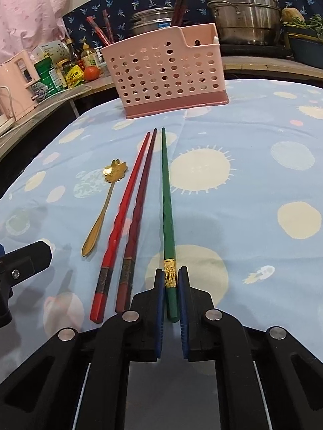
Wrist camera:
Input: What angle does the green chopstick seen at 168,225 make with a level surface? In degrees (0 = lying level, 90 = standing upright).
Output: 2 deg.
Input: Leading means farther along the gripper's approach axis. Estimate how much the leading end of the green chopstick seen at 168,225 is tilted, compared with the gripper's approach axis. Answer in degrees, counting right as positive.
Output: -4
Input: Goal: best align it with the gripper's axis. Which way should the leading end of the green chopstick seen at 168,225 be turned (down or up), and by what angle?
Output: Turn it 34 deg down.
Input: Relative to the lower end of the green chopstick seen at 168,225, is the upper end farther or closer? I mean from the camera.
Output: Farther.
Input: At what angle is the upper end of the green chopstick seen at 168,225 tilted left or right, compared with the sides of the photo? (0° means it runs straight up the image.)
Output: 3 deg left.
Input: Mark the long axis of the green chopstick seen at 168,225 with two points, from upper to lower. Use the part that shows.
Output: 163,127 and 173,322
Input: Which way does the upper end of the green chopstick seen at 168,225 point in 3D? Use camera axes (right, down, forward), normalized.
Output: [-0.02, -0.72, 0.69]
